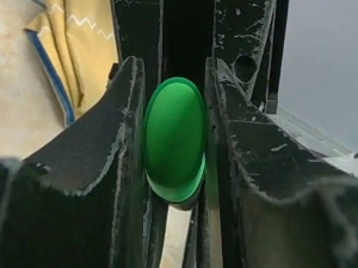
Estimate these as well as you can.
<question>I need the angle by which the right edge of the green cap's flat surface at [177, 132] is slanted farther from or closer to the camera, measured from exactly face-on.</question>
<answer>7 deg farther from the camera</answer>
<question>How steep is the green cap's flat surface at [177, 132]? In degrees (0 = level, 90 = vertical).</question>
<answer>34 deg</answer>
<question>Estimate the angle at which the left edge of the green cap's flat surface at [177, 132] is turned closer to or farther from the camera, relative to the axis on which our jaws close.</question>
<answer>7 deg closer to the camera</answer>
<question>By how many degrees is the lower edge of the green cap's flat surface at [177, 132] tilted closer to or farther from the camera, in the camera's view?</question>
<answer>17 deg closer to the camera</answer>
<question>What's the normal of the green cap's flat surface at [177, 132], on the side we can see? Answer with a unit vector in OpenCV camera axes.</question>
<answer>(0.12, -0.29, -0.95)</answer>
